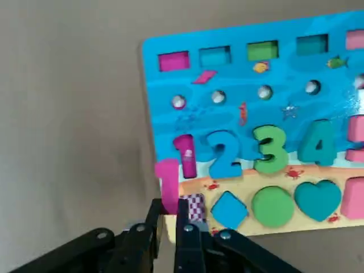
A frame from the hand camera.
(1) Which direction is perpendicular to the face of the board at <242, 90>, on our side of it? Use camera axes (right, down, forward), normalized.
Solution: (-0.02, 0.12, -0.99)
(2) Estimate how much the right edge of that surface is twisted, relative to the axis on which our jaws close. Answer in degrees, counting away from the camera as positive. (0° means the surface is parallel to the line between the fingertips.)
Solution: 0
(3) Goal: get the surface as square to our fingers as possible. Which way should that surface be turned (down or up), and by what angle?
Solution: turn it 1° up
